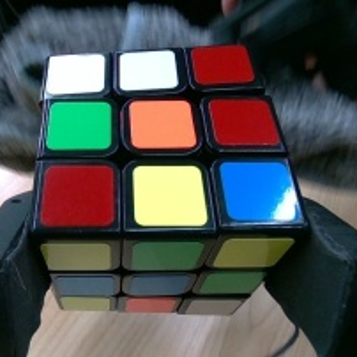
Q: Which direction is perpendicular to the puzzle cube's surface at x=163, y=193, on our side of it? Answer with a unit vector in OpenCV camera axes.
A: (0.12, -0.50, -0.86)
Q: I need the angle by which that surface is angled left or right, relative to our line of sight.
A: Right by 6 degrees
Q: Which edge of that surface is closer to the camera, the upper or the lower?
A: Lower
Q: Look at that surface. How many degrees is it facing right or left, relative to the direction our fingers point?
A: Left by 1 degree
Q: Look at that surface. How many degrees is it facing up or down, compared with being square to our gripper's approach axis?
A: Up by 43 degrees
